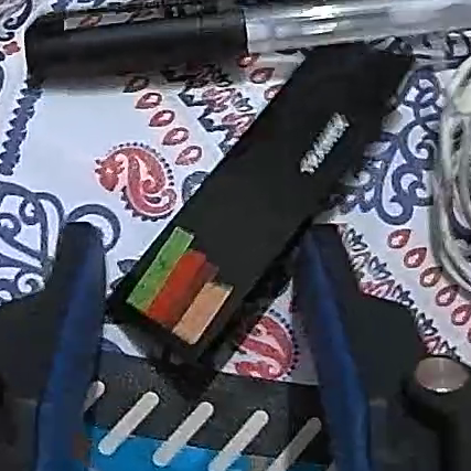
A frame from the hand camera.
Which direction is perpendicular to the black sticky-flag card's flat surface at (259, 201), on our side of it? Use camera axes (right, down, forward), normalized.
[0.02, -0.33, -0.94]

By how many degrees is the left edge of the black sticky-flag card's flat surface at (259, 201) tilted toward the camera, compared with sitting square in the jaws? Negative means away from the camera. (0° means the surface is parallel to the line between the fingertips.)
-2

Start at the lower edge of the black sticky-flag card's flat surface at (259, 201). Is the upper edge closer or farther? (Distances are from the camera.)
Farther

